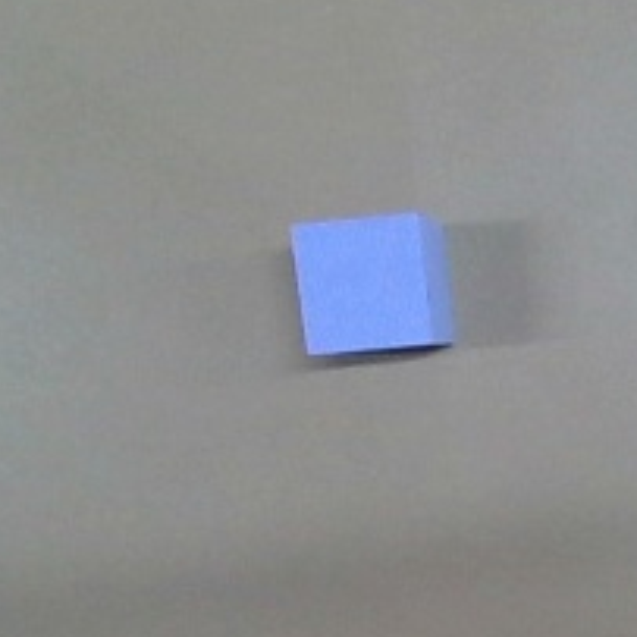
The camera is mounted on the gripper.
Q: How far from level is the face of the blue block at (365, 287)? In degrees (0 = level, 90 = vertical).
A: 6°.
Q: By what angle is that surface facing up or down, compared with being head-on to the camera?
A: 4° down.
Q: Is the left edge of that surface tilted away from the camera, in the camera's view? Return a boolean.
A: True
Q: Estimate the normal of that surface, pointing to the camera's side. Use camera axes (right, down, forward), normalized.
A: (-0.33, 0.09, -0.94)
